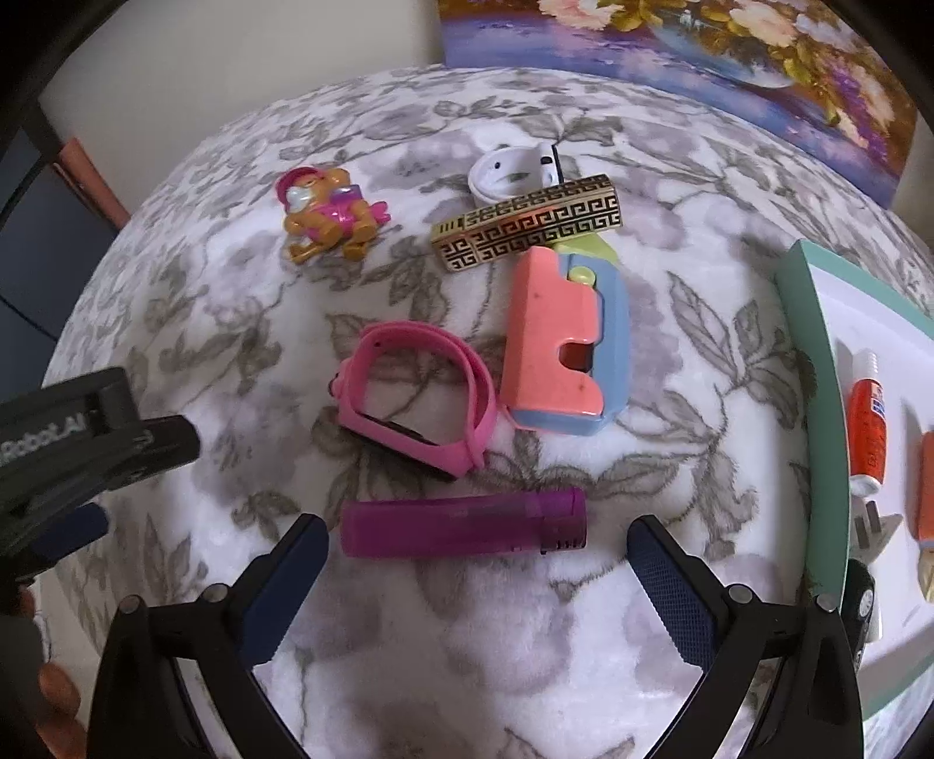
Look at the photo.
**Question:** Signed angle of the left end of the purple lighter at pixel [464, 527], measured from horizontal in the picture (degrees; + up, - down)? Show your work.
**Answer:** Ends: left [340, 528]; right [587, 517]
Result: -2

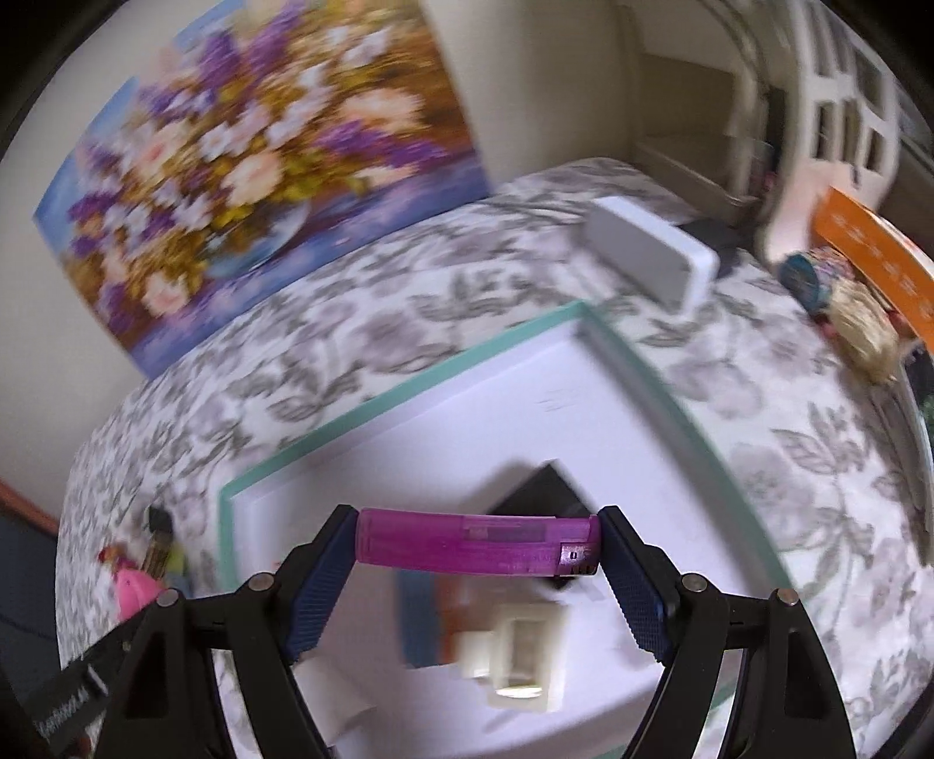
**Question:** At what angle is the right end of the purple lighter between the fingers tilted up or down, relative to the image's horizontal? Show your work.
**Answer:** Ends: right [599, 549]; left [356, 531]
Result: down by 4 deg

